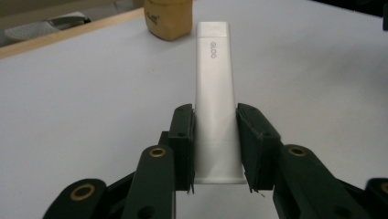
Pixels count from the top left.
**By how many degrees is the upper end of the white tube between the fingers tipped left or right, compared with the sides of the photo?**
Left by 3 deg

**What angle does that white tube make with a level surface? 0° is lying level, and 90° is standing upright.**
23 deg

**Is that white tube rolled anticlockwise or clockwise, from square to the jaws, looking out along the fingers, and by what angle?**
Anticlockwise by 1 deg

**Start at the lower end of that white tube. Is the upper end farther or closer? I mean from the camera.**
Farther

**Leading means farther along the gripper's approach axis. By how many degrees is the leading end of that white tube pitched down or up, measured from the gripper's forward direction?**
Up by 52 deg

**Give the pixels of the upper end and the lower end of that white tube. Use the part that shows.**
(210, 21) and (219, 183)

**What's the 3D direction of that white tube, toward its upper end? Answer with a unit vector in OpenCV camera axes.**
(-0.01, -0.94, 0.35)

